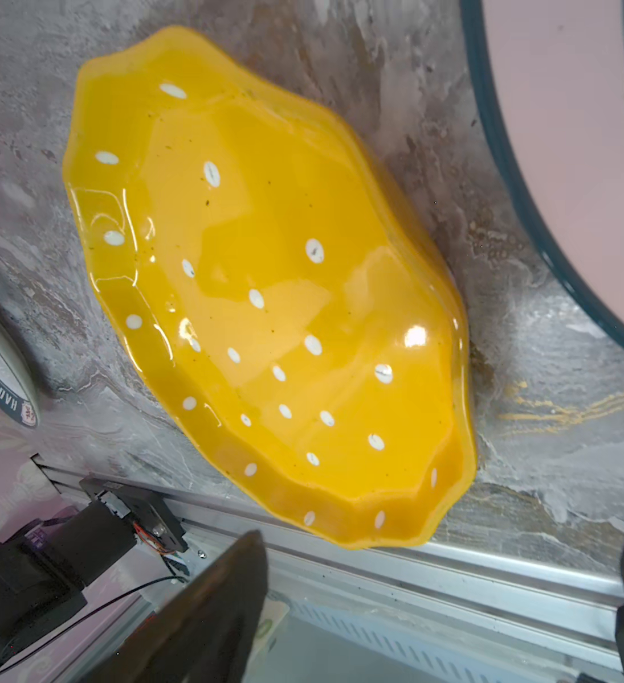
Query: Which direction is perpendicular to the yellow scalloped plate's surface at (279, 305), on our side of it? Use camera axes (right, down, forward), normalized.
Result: [-0.66, 0.47, -0.58]
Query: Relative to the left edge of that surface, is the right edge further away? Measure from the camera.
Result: no
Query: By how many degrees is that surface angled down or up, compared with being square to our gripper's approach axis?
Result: down by 4 deg
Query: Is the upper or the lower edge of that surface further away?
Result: the lower edge
